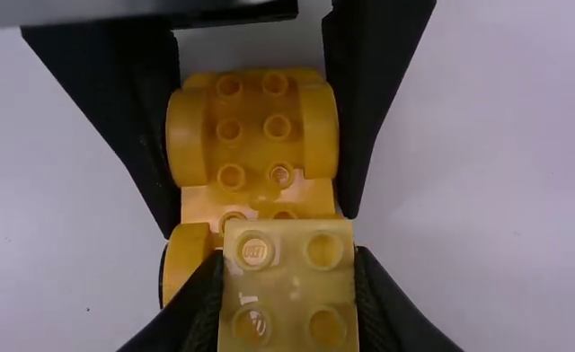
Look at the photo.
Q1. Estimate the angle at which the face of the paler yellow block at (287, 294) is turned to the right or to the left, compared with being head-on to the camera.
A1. Right by 1 degree.

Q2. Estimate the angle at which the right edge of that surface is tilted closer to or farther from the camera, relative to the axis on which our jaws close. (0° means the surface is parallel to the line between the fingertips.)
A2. Farther by 2 degrees.

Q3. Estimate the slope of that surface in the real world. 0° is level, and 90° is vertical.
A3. 2 degrees.

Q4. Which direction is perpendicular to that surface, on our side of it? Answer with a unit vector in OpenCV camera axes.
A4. [0.01, -0.18, -0.98]

